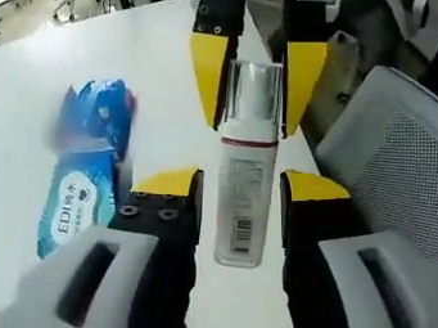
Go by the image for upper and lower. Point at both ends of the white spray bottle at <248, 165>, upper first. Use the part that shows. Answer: <258, 62> and <236, 266>
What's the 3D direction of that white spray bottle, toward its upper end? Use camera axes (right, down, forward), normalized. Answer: x=0.09, y=-0.95, z=-0.29
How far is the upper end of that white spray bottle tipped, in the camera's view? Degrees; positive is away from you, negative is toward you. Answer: -19
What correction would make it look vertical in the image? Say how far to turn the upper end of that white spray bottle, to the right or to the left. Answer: turn it to the left by 6 degrees
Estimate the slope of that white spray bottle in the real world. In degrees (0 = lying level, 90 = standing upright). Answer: 42 degrees
